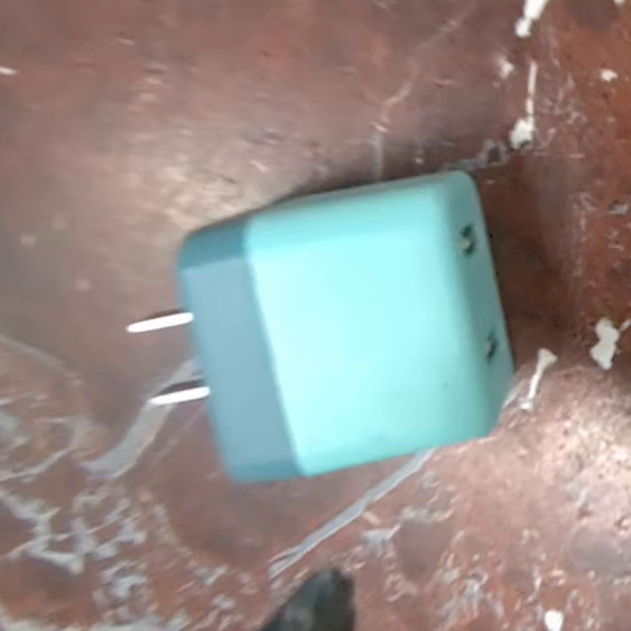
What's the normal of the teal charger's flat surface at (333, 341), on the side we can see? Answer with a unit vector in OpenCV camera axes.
(-0.37, 0.29, -0.88)

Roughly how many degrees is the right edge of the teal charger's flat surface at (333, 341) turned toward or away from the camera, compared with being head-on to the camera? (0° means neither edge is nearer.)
21 degrees toward

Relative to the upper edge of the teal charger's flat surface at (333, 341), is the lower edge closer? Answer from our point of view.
no

